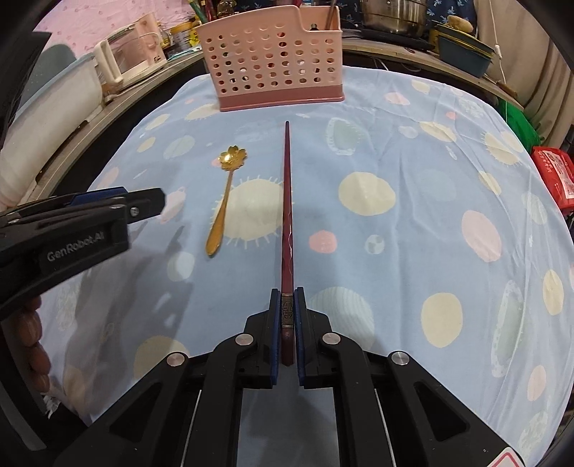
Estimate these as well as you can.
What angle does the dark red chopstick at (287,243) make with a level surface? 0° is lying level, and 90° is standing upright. 3 degrees
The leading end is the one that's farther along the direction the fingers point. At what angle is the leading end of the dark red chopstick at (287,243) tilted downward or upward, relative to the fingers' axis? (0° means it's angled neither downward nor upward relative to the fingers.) 41 degrees upward
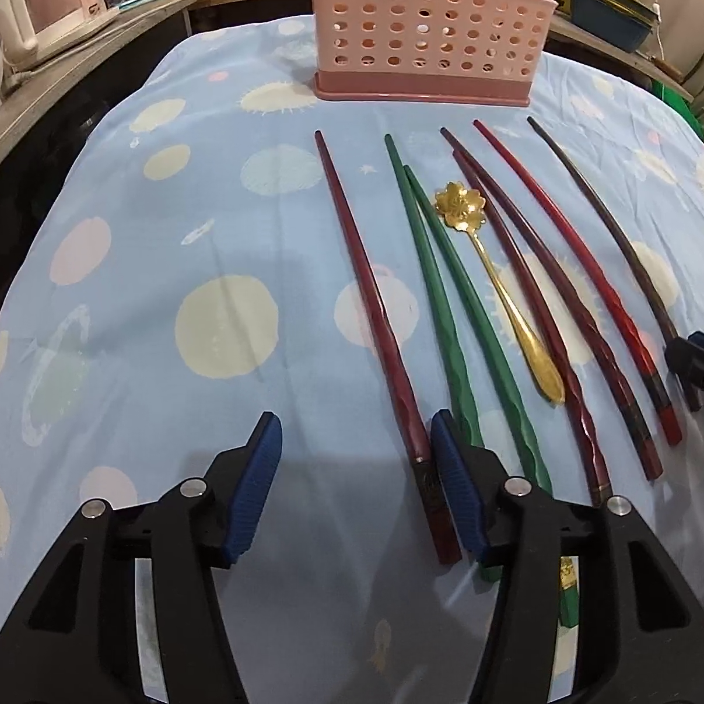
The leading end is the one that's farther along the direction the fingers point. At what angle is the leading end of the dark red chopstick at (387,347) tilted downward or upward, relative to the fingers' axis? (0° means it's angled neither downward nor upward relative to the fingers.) 46 degrees upward
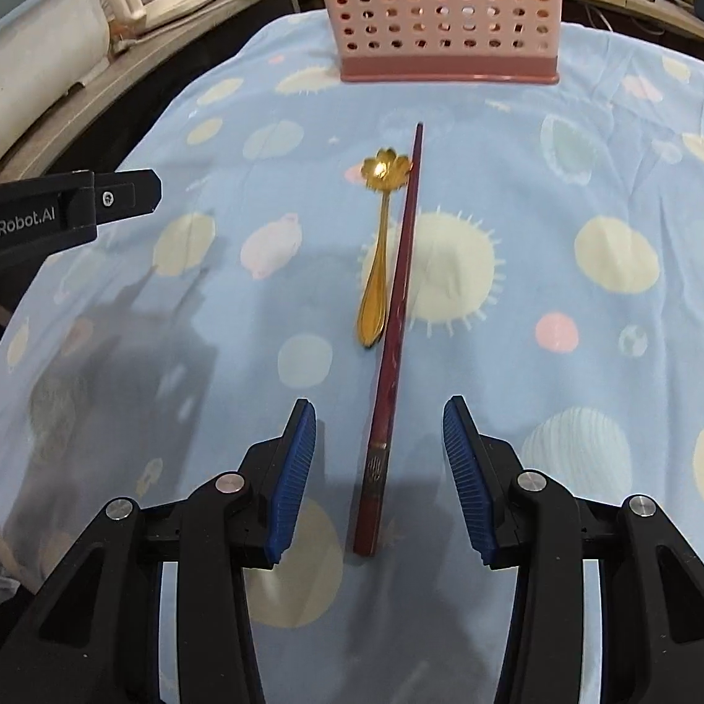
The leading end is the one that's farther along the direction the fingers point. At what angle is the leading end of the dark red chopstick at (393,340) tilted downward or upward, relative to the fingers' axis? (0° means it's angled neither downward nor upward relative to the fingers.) 44 degrees upward
